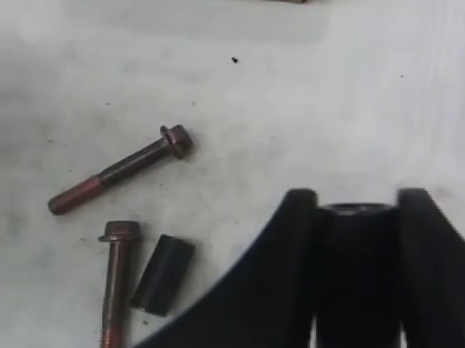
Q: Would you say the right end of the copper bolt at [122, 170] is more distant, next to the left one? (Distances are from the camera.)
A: No.
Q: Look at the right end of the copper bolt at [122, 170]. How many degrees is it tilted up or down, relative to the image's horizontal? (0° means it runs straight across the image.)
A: Up by 30°.
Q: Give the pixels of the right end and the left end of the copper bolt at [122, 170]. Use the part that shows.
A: [187, 132] and [50, 211]
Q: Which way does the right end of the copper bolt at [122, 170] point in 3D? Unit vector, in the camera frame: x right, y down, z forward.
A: x=0.85, y=-0.51, z=-0.13
